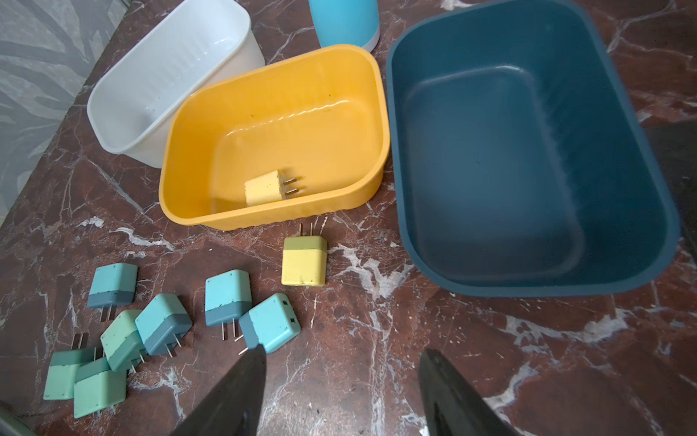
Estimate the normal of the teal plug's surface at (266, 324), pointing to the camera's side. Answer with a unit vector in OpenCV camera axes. [-0.18, -0.34, -0.92]
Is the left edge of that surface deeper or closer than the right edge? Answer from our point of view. Deeper.
